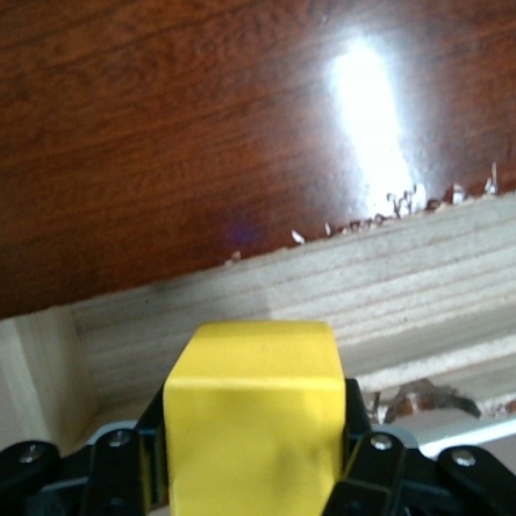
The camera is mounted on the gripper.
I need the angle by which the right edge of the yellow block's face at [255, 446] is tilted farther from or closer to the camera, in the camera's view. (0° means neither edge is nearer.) Closer by 4°
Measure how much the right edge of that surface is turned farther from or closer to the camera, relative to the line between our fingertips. 0°
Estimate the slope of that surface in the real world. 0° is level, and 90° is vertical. 3°
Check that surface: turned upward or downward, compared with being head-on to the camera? Down
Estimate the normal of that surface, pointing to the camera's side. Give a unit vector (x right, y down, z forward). [-0.06, 0.15, -0.99]
